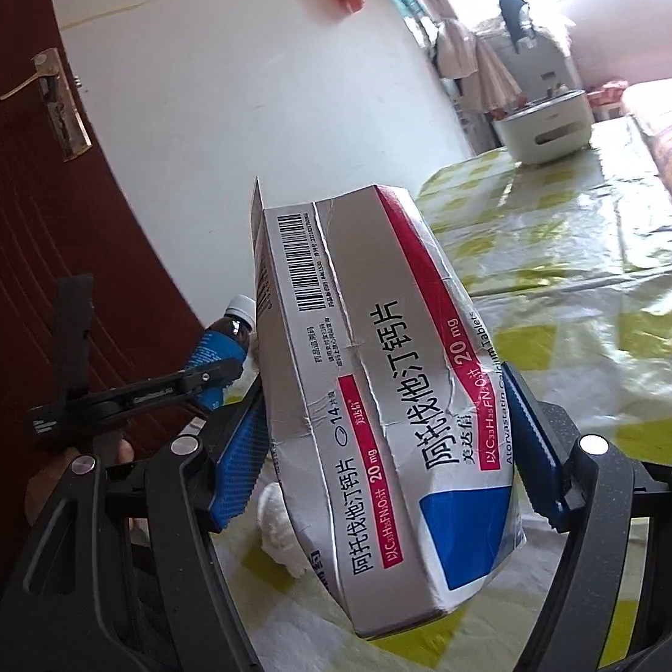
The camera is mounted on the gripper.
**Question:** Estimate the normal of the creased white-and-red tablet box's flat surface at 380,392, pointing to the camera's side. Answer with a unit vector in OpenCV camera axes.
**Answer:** (-0.09, -0.44, -0.90)

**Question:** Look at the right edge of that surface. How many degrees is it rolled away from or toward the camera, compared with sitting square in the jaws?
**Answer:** away from the camera by 1°

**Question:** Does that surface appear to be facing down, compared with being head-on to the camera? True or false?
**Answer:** false

